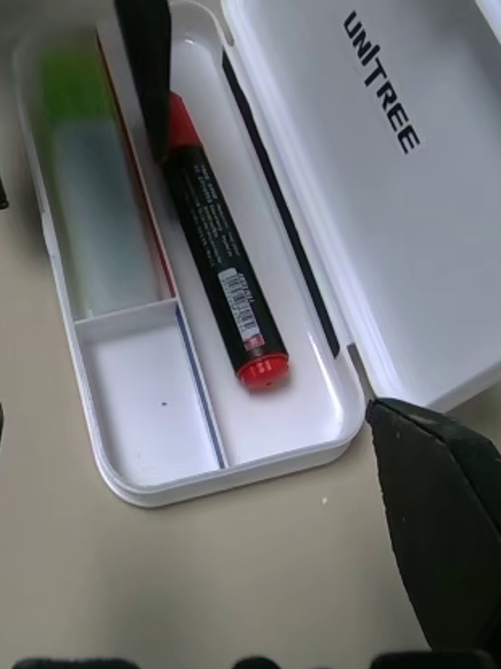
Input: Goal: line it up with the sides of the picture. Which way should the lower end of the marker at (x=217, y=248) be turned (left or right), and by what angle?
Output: Turn it left by 21 degrees
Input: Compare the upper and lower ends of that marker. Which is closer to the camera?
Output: The lower end
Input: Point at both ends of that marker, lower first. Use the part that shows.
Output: (x=270, y=388) and (x=161, y=98)
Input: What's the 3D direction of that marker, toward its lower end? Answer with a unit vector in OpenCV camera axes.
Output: (0.33, 0.87, -0.36)
